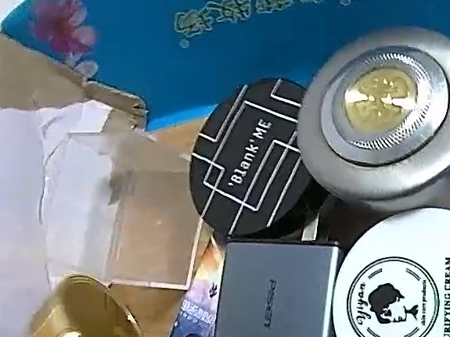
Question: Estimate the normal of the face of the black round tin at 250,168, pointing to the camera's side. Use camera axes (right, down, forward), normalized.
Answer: [-0.58, -0.29, -0.76]

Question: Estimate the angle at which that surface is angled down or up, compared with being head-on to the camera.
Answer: 21 degrees up

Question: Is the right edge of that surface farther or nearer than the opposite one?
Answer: Nearer

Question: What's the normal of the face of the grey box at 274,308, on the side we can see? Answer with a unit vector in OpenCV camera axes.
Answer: [-0.59, -0.37, -0.72]

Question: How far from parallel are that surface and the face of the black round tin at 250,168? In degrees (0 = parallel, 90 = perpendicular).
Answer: 5 degrees

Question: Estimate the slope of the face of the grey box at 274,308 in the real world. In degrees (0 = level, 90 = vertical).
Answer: 5 degrees

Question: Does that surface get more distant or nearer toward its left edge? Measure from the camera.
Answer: More distant

